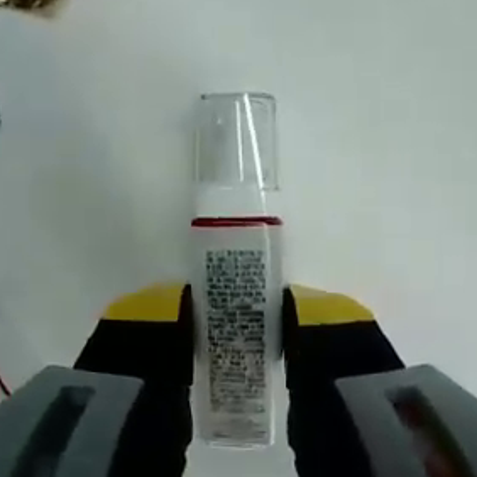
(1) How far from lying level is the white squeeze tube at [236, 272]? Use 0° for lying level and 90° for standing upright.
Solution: 4 degrees
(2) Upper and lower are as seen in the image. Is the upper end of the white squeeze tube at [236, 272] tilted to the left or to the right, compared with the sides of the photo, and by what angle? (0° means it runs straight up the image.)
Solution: 1 degree left
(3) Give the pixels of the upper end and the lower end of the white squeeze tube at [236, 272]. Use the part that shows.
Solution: [233, 93] and [239, 447]
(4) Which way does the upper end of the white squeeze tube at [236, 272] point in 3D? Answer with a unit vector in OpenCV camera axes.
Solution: x=-0.02, y=-1.00, z=0.01
